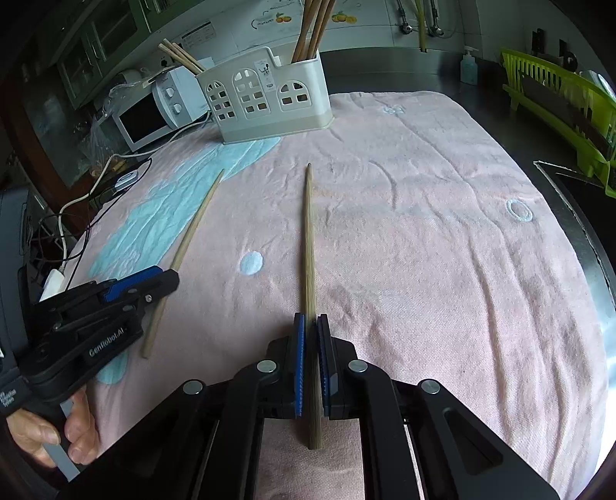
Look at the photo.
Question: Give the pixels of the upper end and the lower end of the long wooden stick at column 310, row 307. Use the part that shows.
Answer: column 305, row 163 and column 314, row 449

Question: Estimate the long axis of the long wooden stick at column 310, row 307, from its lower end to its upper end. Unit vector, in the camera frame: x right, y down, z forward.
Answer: [-0.02, -0.76, 0.65]

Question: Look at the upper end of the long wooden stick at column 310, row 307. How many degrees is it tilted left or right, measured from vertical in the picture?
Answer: 2° left.

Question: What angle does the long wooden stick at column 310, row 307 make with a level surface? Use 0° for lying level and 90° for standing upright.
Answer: 0°.

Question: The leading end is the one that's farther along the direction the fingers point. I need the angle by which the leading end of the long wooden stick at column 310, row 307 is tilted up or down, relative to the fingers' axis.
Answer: 37° up.

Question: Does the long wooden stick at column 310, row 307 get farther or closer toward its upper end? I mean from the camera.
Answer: Farther.

